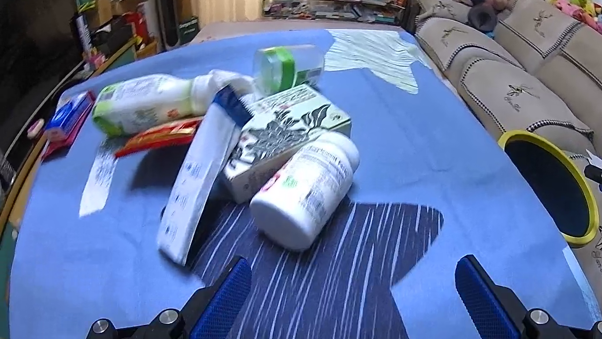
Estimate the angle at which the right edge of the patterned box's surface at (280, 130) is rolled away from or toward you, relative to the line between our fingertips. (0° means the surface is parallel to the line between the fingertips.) away from me by 9°
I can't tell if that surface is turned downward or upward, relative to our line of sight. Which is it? upward
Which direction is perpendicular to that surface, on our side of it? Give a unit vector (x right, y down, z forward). (0.02, -0.65, -0.76)
